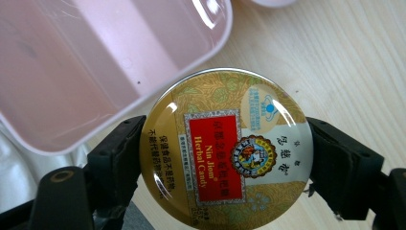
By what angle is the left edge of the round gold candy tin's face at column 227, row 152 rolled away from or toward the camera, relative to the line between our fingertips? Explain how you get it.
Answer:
Normal (right, down, forward): [-0.04, 0.17, -0.98]
Line between the fingertips: [1.00, 0.01, 0.01]
Result: Away from the camera by 3 degrees.
